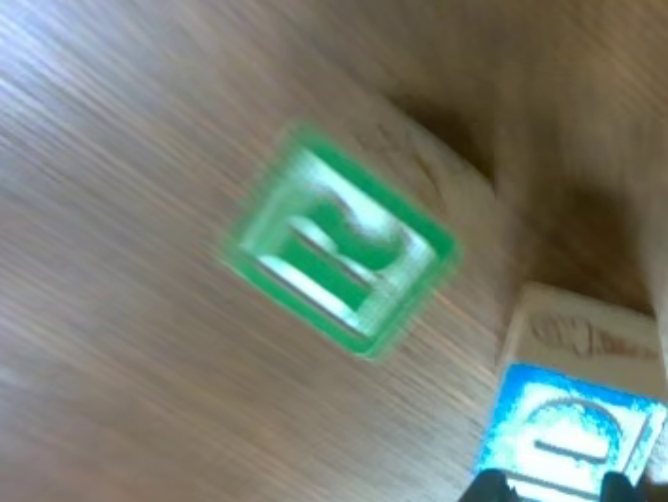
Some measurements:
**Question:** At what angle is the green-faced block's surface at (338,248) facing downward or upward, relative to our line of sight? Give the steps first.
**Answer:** Normal (right, down, forward): (-0.37, 0.38, -0.85)
Result: 24° down

